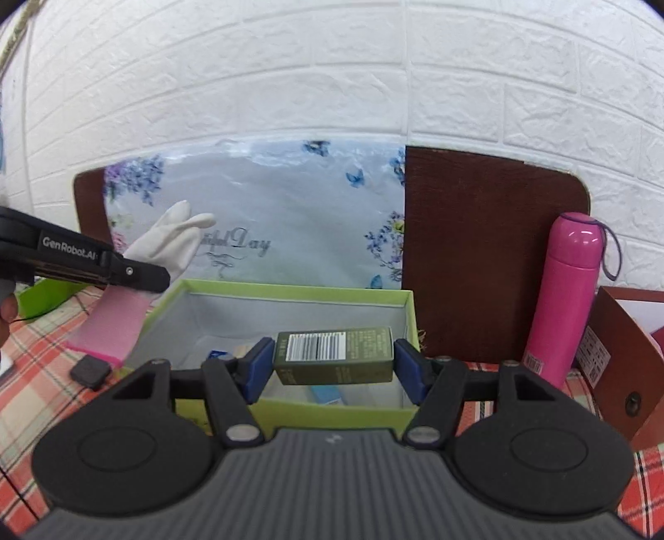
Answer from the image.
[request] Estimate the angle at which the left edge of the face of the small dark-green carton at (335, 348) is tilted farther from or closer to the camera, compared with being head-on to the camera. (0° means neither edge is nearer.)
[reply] 7 degrees farther
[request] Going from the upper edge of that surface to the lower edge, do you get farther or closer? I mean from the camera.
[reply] closer
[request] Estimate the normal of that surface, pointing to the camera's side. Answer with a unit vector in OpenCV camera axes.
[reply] x=-0.10, y=-0.79, z=-0.61
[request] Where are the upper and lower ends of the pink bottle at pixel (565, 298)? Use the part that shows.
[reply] (578, 213) and (540, 381)
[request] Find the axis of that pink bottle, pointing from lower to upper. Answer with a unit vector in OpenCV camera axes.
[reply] x=-0.04, y=-0.95, z=-0.31
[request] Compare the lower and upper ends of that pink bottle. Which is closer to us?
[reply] upper
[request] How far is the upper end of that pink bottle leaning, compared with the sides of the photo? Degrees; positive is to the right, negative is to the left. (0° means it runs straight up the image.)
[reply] 13
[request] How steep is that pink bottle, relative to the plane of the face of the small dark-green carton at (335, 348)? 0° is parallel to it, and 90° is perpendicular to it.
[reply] 70 degrees
